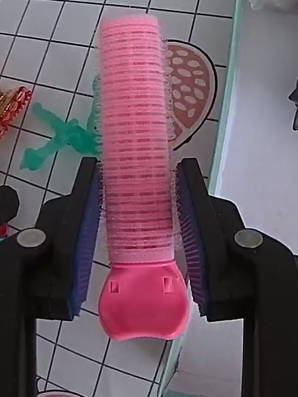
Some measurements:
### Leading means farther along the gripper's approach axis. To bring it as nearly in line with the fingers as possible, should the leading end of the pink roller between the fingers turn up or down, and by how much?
Turn it down by 61 deg

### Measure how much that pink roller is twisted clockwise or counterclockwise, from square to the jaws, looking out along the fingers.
Counterclockwise by 4 deg

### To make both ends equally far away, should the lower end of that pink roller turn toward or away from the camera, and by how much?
Turn it toward the camera by 3 deg

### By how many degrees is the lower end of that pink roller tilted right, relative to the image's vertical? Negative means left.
3

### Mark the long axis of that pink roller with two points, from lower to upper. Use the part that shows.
<145, 340> and <128, 16>

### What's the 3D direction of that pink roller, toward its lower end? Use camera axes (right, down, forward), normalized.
x=0.05, y=0.99, z=0.10

